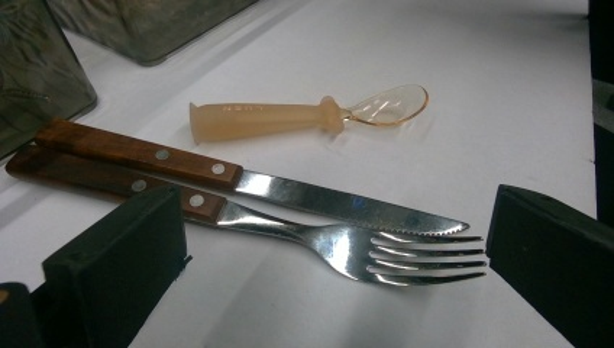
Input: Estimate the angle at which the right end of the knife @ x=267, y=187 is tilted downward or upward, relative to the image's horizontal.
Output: 14 degrees down
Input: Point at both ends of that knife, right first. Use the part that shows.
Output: x=466, y=235 and x=37, y=130
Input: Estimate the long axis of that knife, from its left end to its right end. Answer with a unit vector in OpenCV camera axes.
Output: (0.97, 0.24, 0.00)
